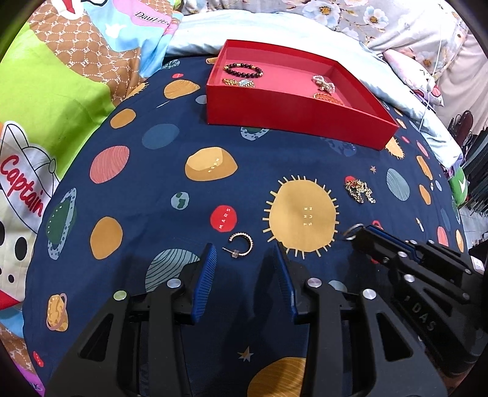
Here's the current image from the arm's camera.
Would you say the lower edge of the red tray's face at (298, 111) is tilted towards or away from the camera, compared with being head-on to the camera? Away.
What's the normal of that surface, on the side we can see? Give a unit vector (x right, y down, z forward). x=0.00, y=0.87, z=-0.49
